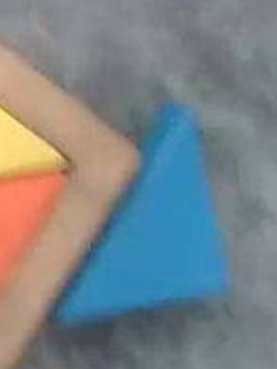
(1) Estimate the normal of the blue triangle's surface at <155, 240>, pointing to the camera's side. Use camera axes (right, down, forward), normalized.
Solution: x=0.53, y=0.08, z=-0.84
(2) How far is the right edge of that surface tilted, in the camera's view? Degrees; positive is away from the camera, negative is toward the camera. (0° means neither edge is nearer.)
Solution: 33
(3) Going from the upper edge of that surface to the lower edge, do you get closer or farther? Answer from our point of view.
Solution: Farther.
